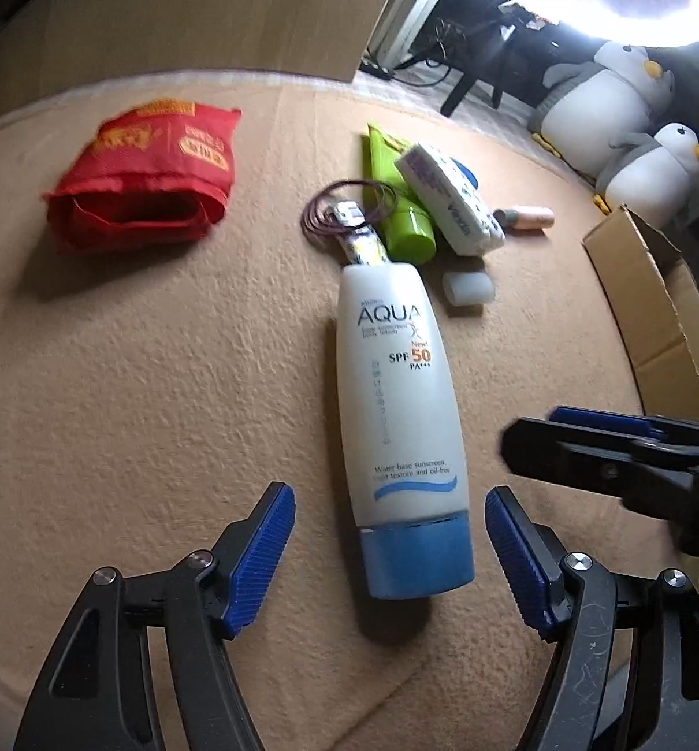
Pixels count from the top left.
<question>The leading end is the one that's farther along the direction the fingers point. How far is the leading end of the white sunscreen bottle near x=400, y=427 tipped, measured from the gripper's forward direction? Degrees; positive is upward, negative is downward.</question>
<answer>61</answer>
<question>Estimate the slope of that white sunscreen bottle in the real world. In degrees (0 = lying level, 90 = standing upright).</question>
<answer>4°</answer>
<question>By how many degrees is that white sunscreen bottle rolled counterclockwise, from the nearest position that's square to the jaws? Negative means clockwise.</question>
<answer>8</answer>
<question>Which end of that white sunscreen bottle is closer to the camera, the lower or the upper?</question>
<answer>lower</answer>
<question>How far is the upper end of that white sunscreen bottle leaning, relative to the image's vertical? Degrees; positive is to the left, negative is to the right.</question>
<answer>7</answer>
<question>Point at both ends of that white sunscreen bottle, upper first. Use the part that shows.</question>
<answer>x=377, y=256 and x=421, y=598</answer>
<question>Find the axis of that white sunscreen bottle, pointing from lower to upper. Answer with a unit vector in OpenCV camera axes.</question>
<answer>[-0.09, -0.95, 0.29]</answer>
